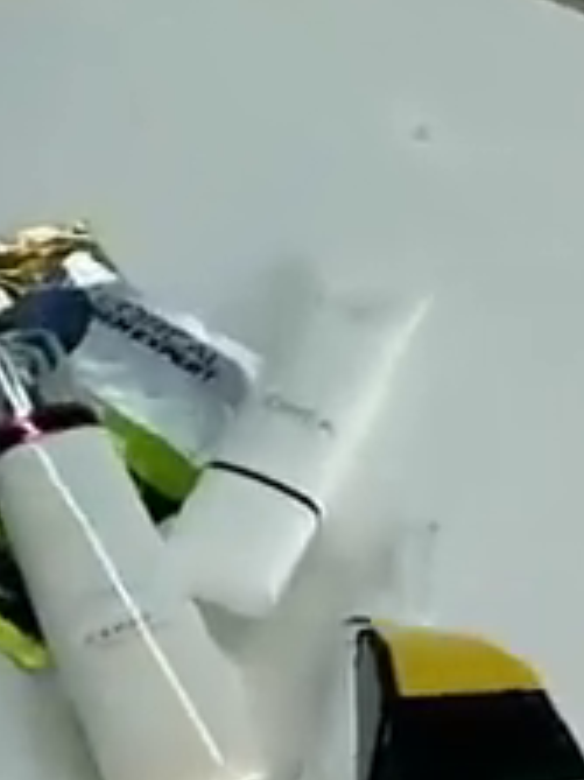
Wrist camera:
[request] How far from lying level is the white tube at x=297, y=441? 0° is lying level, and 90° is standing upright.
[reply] 7 degrees.
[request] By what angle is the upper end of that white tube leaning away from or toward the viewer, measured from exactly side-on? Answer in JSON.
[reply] {"direction": "away", "degrees": 50}
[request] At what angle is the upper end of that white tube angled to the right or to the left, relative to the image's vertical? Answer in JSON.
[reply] {"direction": "right", "degrees": 29}
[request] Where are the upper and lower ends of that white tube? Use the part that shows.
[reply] x=382, y=275 and x=202, y=601
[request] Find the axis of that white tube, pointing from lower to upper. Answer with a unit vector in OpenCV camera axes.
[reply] [0.33, -0.55, 0.76]
